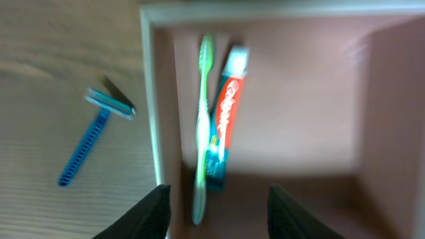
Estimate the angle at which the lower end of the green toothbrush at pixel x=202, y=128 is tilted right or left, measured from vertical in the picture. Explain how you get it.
Ends: lower x=199, y=224; upper x=206, y=35
Result: left by 2°
